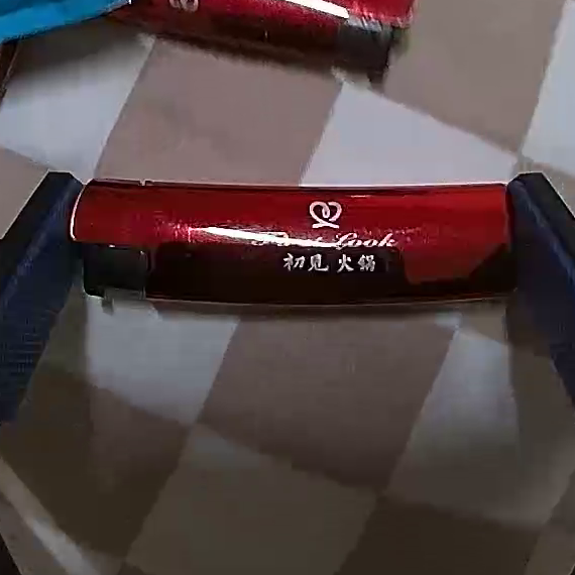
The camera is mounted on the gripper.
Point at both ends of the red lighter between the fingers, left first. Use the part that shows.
x=68, y=241 and x=515, y=240

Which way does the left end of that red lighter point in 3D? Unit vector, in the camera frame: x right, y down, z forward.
(-1.00, 0.00, -0.02)

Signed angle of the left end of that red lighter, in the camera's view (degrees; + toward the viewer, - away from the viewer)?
2

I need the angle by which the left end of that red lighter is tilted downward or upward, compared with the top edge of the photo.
0 deg

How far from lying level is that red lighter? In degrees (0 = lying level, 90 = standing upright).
0 deg

